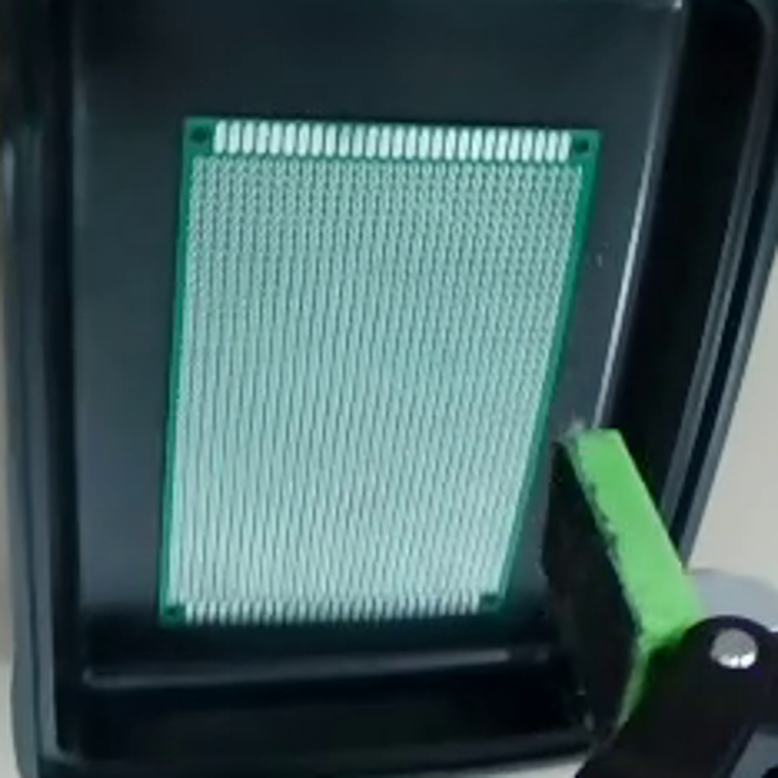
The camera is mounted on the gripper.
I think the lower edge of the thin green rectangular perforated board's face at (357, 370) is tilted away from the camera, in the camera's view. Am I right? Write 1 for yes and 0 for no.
1
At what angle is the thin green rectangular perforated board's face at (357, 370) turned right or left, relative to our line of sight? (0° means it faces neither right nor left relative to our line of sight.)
12° right.
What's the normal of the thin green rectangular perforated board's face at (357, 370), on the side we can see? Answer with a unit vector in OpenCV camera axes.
x=0.20, y=0.54, z=-0.82
